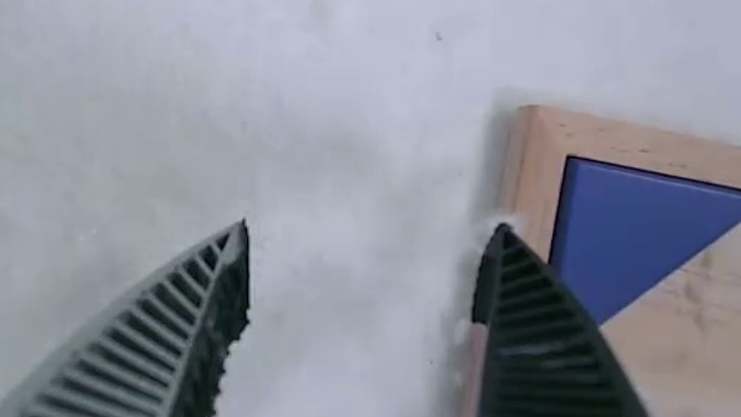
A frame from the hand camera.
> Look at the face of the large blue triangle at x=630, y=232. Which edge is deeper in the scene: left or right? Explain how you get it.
Normal (right, down, forward): x=0.23, y=0.18, z=-0.96
Result: Right.
